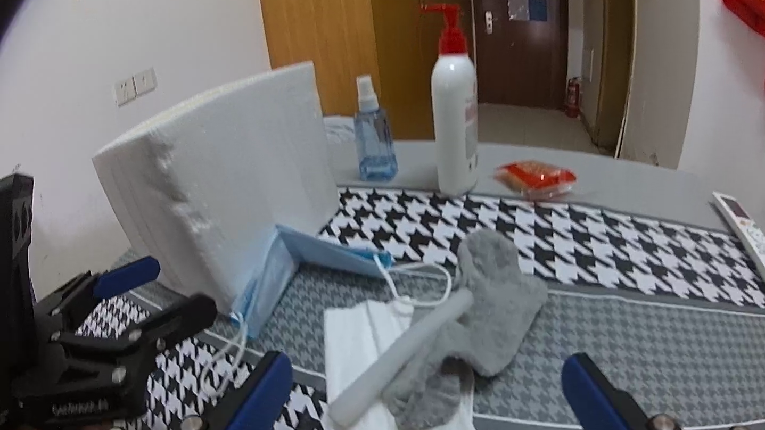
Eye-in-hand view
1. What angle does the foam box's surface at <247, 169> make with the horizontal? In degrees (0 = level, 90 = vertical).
90°
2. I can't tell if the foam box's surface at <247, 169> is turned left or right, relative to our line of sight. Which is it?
right
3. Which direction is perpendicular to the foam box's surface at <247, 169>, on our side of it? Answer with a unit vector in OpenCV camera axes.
x=0.92, y=0.08, z=-0.40
